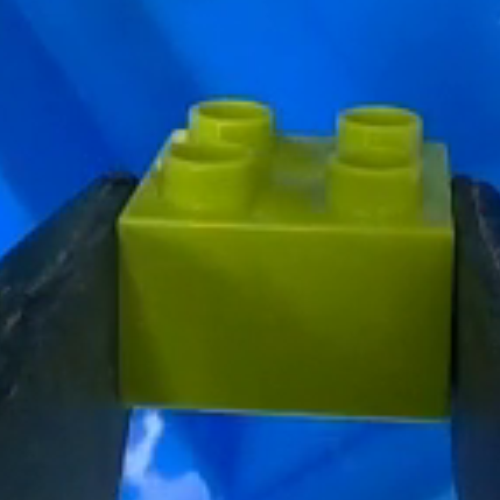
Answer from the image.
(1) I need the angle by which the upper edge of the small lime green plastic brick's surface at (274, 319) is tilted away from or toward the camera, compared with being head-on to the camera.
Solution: 26 degrees toward
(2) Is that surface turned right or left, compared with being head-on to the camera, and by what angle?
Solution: 7 degrees left
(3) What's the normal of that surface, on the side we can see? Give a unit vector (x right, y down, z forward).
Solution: x=-0.12, y=0.38, z=-0.91
